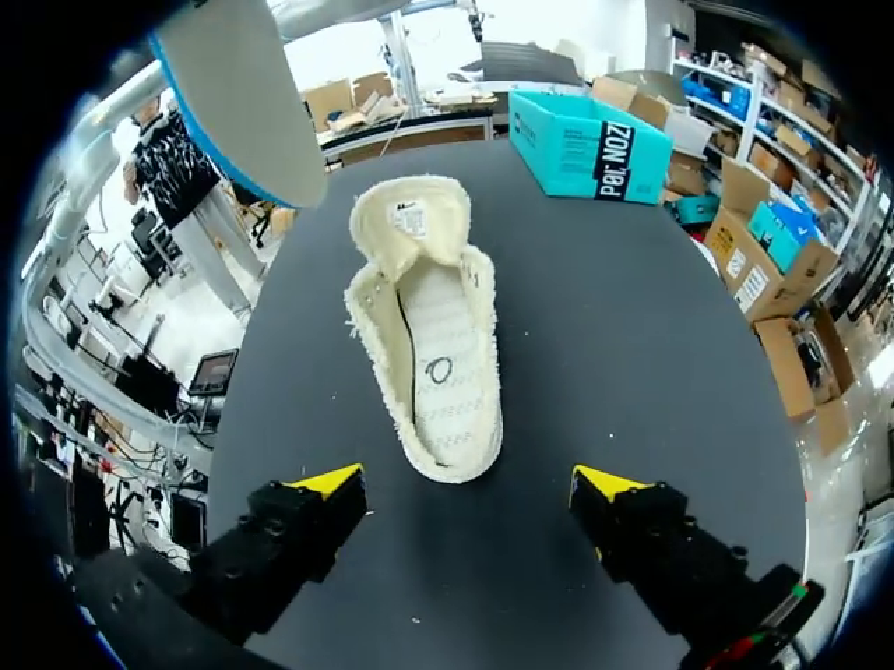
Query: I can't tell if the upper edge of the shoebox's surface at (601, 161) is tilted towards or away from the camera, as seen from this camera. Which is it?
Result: towards the camera
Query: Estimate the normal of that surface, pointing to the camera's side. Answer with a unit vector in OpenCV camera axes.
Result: [0.02, 0.82, -0.58]
